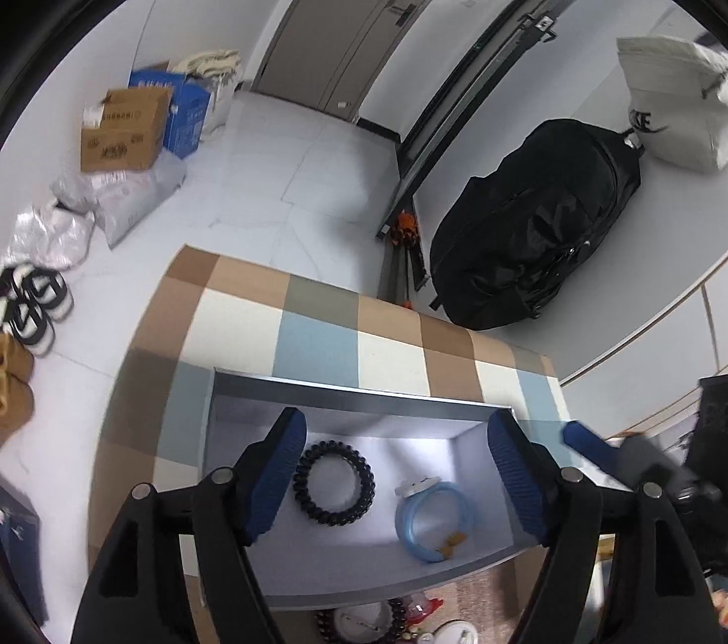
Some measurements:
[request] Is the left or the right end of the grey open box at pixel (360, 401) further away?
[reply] right
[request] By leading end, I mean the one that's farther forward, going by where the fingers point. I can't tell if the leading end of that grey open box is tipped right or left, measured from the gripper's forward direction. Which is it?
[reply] right
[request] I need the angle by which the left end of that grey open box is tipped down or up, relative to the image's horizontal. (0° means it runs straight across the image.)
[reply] 6° up
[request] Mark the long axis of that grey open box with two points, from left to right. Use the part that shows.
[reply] (213, 379) and (508, 412)
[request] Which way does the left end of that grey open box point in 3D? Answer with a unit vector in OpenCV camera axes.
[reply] (-0.91, -0.21, -0.36)
